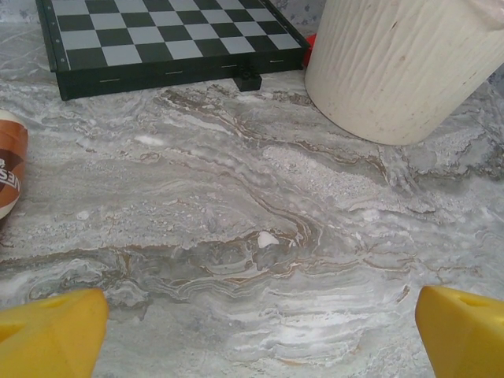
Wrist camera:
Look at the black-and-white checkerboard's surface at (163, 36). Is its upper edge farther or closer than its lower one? Farther
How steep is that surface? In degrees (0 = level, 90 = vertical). 0°
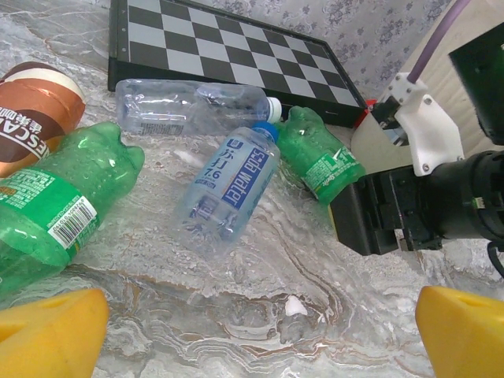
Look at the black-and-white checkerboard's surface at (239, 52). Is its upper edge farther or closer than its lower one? Farther
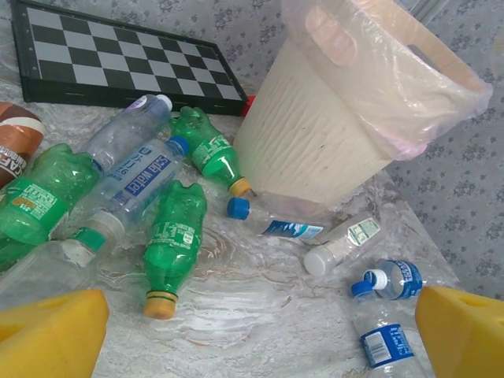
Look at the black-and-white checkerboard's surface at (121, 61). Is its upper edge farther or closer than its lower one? Farther
